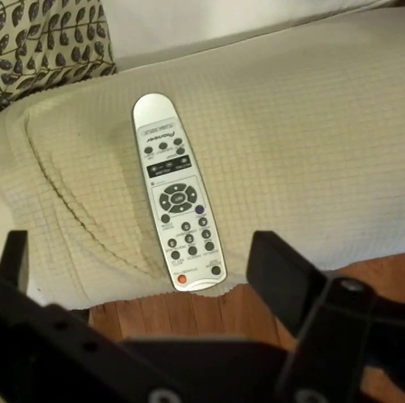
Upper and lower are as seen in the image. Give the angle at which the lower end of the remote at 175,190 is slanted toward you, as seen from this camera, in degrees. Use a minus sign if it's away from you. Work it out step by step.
Ends: lower 203,289; upper 148,94
Axis, upper to lower (right, down, forward): [0.26, 0.96, 0.10]
Result: -4

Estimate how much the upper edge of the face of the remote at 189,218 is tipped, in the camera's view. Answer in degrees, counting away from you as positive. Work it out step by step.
Normal (right, down, forward): [0.21, 0.08, -0.97]
Result: -7

